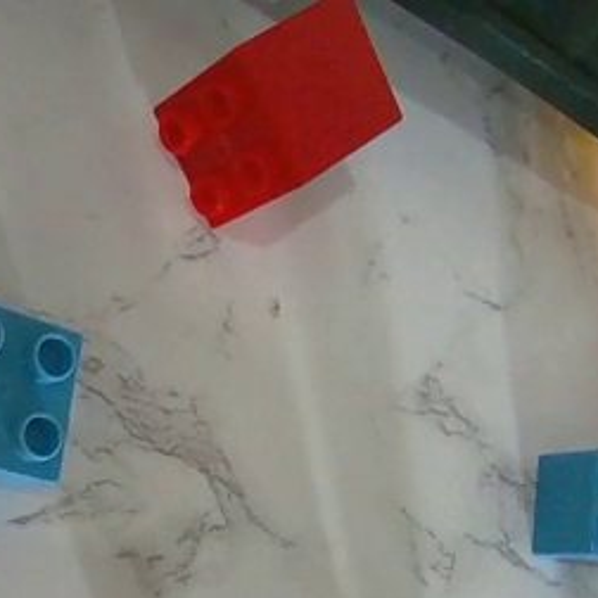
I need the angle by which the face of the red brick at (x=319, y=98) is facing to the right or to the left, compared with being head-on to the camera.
To the right by 45 degrees
